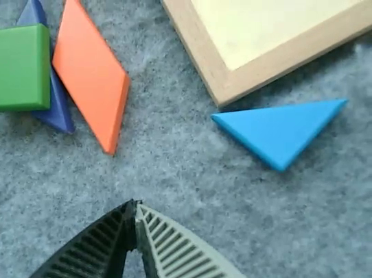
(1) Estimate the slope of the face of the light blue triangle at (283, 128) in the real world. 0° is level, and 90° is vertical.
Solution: 2 deg
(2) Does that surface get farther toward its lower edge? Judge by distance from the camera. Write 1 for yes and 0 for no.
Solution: 0
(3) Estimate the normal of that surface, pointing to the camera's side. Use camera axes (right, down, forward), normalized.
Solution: [-0.11, -0.14, -0.98]
